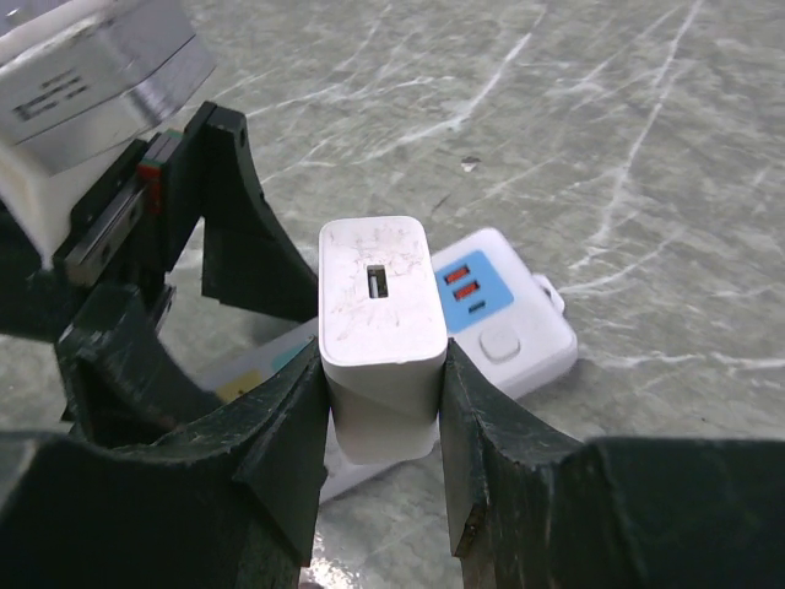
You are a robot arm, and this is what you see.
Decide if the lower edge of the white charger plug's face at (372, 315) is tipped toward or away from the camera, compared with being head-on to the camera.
toward
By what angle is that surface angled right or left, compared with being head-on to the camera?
2 deg left
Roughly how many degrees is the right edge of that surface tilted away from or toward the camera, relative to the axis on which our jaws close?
1 deg away
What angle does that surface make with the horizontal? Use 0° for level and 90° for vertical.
20 deg
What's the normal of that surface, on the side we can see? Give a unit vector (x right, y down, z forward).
x=0.00, y=-0.67, z=-0.75
